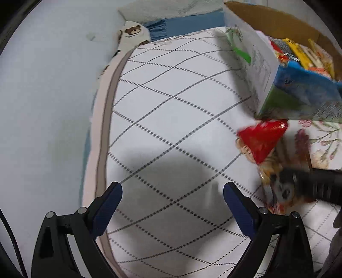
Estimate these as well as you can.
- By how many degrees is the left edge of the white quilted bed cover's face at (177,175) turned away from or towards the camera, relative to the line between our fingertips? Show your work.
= Normal (right, down, forward): x=-0.14, y=-0.21, z=-0.97
Line between the fingertips: x=1.00, y=0.01, z=0.01
Result: away by 9°
